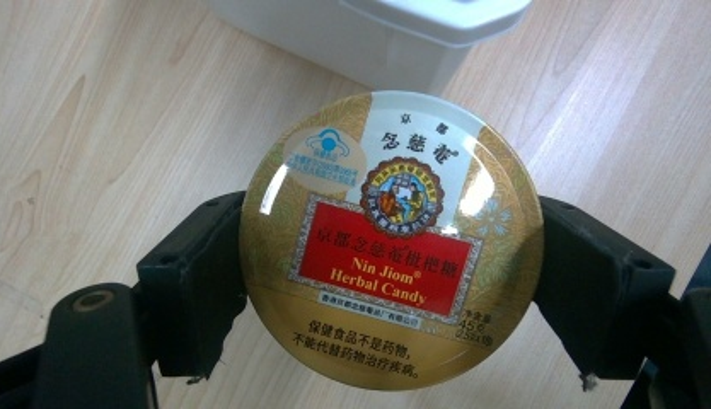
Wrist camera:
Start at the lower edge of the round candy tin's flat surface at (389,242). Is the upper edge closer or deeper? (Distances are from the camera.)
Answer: Closer
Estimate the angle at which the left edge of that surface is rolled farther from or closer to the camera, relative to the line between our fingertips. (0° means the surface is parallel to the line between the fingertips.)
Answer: 2° farther
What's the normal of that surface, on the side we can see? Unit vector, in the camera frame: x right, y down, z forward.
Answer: x=-0.02, y=0.09, z=-1.00
